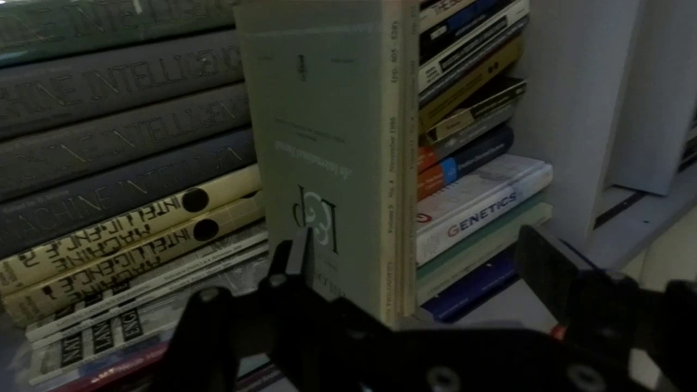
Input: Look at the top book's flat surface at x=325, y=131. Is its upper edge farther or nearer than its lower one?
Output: Nearer
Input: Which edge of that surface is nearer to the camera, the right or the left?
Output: Right
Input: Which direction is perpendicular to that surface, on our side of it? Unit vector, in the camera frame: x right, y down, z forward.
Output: (-0.78, 0.27, -0.57)
